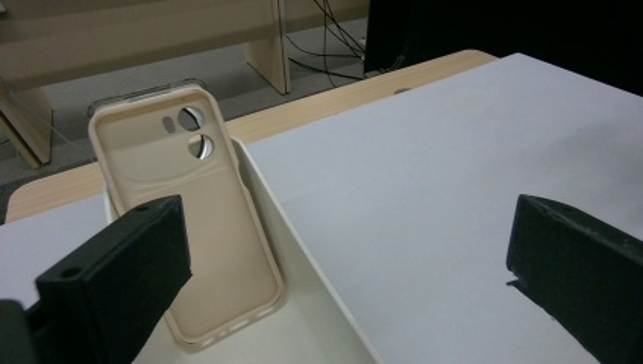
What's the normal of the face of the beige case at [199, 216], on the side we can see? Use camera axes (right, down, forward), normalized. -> x=0.34, y=0.00, z=-0.94
